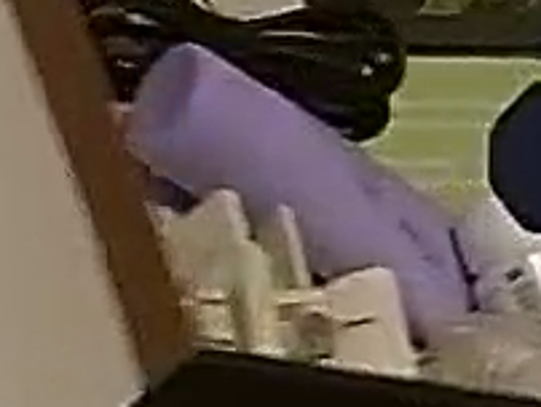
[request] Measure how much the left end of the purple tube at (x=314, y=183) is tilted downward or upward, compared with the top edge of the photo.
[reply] upward by 31 degrees
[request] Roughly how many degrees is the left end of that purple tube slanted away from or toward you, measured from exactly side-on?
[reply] toward me by 32 degrees
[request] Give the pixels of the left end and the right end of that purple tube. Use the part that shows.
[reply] (x=142, y=81) and (x=482, y=287)
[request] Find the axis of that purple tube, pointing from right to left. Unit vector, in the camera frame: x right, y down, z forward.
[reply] [-0.75, -0.41, -0.52]
